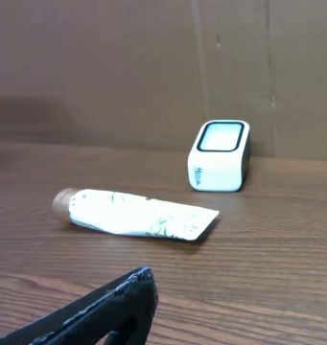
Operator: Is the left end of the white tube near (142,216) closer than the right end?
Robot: no
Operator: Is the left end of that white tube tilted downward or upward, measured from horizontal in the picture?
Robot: up
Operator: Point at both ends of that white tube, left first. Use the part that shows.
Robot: (53,203) and (215,227)
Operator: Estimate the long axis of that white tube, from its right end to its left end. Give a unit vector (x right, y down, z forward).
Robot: x=-0.86, y=-0.13, z=0.49
